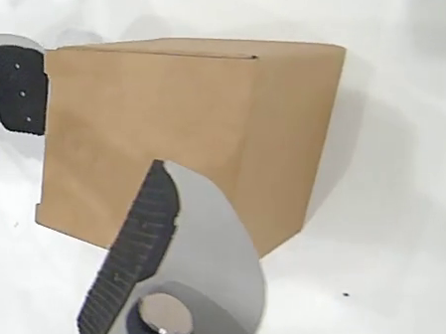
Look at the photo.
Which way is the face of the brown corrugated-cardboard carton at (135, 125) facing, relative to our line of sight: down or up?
Down.
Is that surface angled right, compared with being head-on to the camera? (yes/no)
No.
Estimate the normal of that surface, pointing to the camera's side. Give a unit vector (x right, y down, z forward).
(-0.34, 0.19, -0.92)
